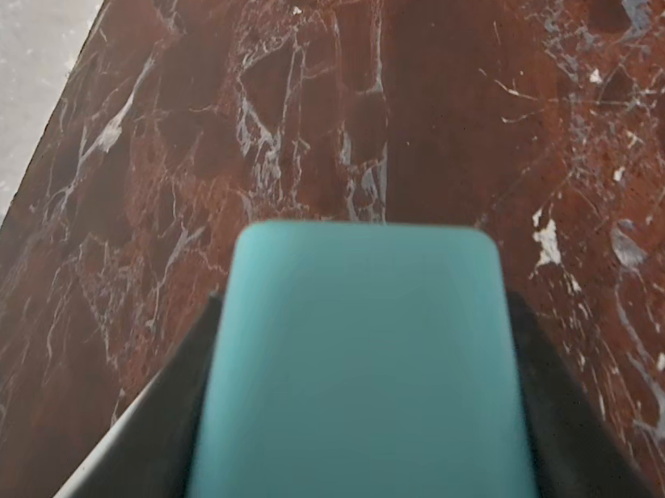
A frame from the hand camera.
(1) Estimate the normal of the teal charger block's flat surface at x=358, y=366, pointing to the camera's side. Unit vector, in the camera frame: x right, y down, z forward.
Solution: x=0.05, y=-0.23, z=-0.97
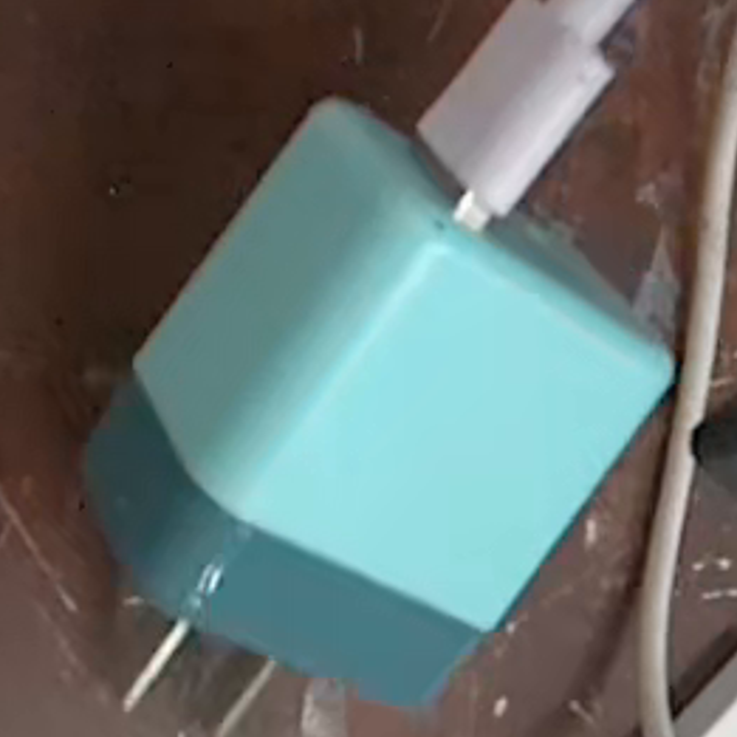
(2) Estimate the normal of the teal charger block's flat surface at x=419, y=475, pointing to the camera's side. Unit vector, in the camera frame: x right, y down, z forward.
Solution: x=0.41, y=0.47, z=-0.78
